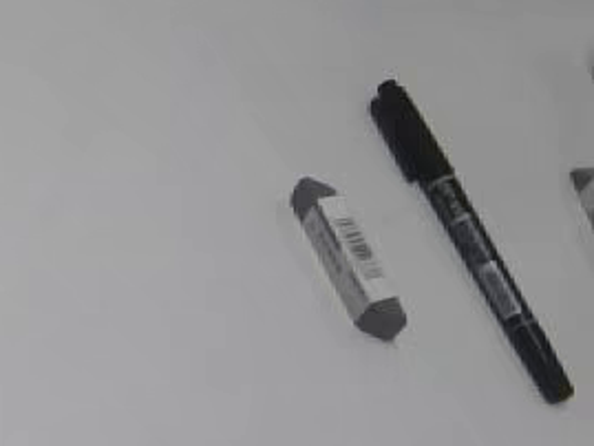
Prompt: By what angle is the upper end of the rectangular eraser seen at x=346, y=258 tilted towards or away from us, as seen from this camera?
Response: Away from us by 23 degrees

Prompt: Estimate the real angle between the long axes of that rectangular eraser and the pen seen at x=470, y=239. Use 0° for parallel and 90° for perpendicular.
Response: 2 degrees

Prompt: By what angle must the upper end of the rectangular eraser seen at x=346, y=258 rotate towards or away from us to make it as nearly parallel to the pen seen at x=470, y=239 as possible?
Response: 0 degrees

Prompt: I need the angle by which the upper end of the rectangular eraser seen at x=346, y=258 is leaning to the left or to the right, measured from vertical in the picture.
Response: To the left by 30 degrees

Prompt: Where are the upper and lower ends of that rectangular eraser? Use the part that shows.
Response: x=301, y=179 and x=391, y=338

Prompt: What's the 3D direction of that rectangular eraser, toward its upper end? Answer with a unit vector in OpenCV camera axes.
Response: (-0.43, -0.80, 0.43)

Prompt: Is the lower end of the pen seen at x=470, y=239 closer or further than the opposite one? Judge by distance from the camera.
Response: Closer

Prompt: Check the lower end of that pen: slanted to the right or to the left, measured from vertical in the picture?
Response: To the right

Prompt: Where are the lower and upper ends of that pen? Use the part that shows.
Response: x=564, y=400 and x=381, y=85

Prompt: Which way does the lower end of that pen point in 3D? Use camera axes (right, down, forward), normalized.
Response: (0.40, 0.81, -0.42)

